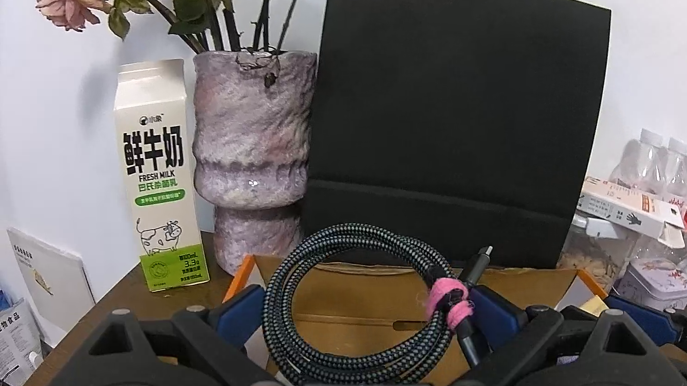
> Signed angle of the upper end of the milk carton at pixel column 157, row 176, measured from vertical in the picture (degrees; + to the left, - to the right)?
7
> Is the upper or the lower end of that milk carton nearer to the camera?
upper
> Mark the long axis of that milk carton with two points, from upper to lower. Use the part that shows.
column 150, row 61 and column 179, row 289
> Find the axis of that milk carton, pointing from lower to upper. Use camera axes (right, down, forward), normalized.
x=0.03, y=-0.94, z=-0.34
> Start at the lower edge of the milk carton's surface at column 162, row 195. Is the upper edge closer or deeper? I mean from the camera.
closer
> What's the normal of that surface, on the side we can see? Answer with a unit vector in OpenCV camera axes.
x=0.46, y=0.34, z=-0.82
